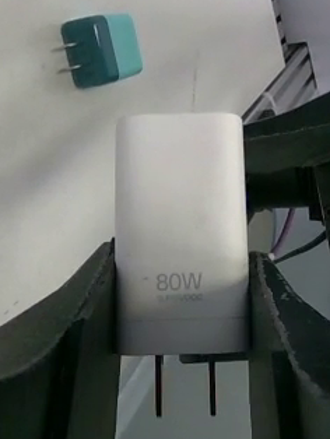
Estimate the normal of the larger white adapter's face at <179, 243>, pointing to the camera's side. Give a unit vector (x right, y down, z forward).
(-0.09, -0.16, -0.98)

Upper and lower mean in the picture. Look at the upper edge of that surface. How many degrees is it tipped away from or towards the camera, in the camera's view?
away from the camera by 7°

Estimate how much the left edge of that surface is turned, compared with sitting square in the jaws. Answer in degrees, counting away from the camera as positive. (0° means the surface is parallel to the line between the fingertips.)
0

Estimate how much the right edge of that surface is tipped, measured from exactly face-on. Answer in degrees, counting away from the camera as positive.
-4

